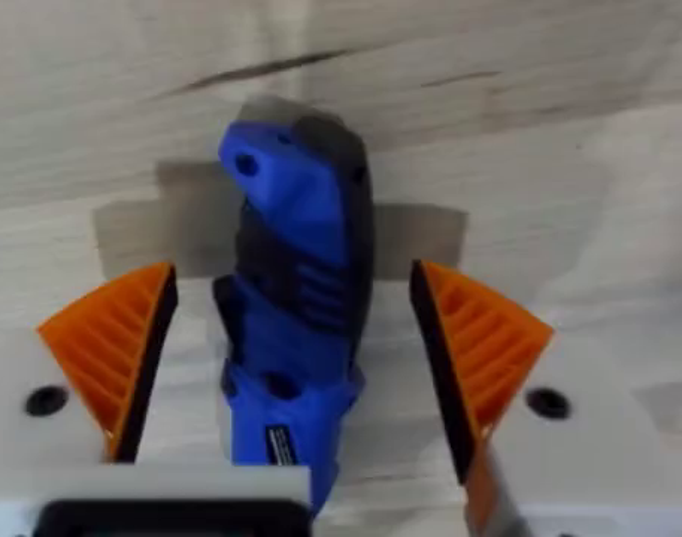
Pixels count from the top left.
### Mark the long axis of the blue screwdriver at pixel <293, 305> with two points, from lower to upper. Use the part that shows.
<282, 512> and <304, 109>

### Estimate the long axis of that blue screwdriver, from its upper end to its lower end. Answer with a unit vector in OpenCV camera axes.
[-0.09, 0.87, 0.49]

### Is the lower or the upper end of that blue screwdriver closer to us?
the upper end

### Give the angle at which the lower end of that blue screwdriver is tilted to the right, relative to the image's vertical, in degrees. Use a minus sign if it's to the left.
-3

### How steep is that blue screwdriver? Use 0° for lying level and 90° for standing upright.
4°

